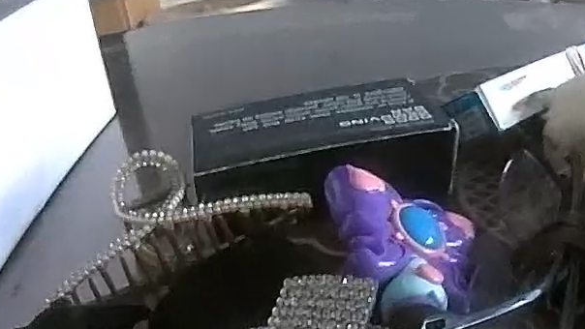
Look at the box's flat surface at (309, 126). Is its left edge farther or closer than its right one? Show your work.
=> Normal (right, down, forward): [-0.15, -0.86, -0.49]
Result: farther
